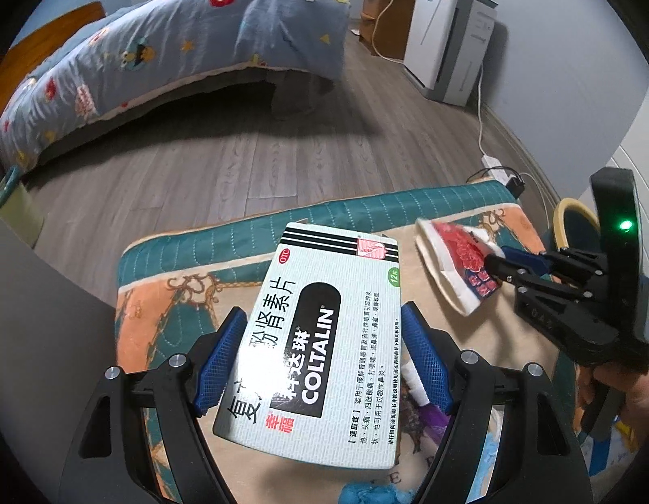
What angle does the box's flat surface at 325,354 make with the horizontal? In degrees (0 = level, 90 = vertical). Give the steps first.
Normal (right, down, forward): x=0.07, y=-0.72, z=-0.69
Up: x=0.06, y=-0.48, z=-0.87
Result: 18°.

